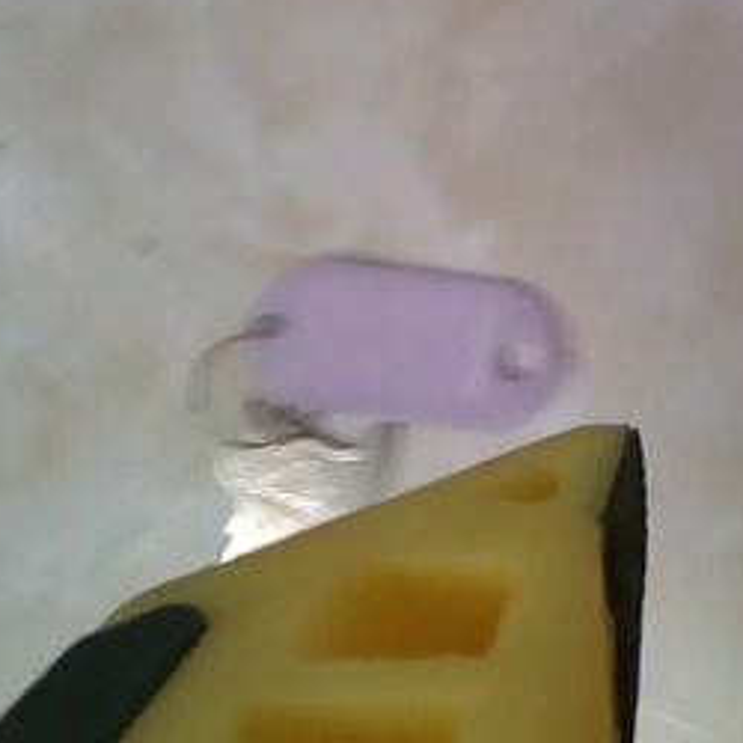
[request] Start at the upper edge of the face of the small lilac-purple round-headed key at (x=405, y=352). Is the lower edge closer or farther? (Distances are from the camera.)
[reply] closer
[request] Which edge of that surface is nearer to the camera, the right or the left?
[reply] right
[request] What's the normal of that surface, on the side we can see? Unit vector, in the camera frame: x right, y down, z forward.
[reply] x=-0.37, y=-0.12, z=-0.92
